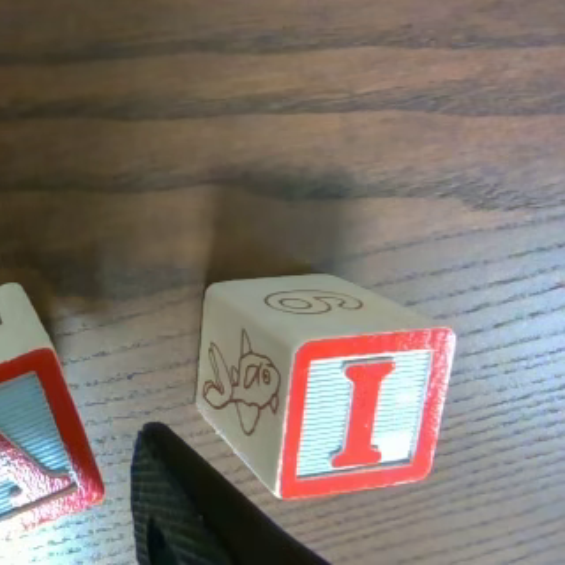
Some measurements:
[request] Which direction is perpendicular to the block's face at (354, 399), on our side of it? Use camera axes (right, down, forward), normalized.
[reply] [0.55, 0.31, -0.78]
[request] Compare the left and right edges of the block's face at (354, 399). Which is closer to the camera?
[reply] left
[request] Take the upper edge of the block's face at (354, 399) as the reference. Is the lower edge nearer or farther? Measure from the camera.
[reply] farther
